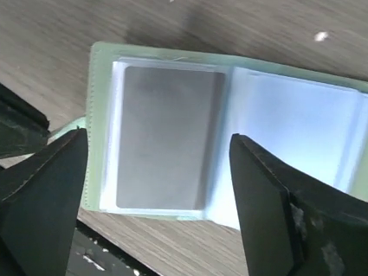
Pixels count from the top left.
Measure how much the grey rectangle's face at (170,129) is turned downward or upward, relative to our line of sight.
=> Down by 25°.
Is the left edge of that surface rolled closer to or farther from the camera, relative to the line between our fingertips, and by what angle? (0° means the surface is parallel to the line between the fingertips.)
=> Closer by 3°.
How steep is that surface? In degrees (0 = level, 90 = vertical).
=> 24°.
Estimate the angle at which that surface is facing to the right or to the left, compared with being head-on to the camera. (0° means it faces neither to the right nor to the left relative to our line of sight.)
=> Right by 5°.
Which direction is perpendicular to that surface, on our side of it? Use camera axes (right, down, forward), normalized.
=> x=0.11, y=0.44, z=-0.89
